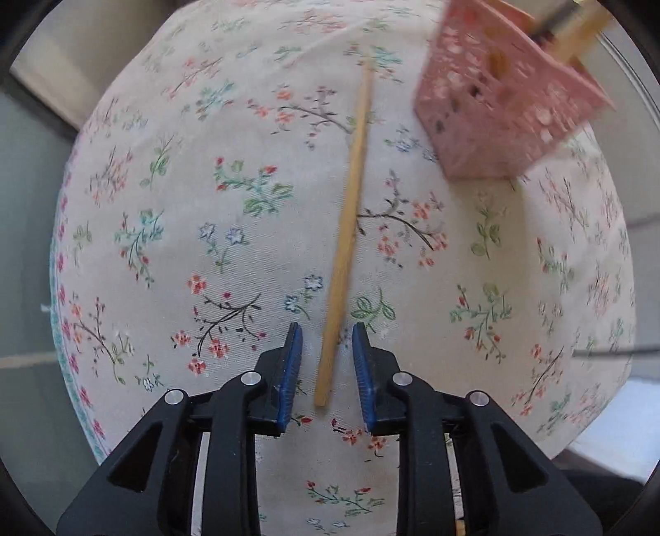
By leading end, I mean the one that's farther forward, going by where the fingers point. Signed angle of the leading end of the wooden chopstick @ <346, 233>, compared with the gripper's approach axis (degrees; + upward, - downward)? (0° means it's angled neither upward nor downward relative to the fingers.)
67
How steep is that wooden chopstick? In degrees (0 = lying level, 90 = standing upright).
1 degree
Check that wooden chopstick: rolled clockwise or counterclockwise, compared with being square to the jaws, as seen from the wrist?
Clockwise
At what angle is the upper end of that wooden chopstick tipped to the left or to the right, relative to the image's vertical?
To the right by 8 degrees
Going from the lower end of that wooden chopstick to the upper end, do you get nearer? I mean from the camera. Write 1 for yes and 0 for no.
0
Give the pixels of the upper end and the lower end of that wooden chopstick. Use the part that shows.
<369, 61> and <319, 406>
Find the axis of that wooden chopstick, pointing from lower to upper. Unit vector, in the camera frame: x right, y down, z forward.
x=0.15, y=-0.98, z=0.14
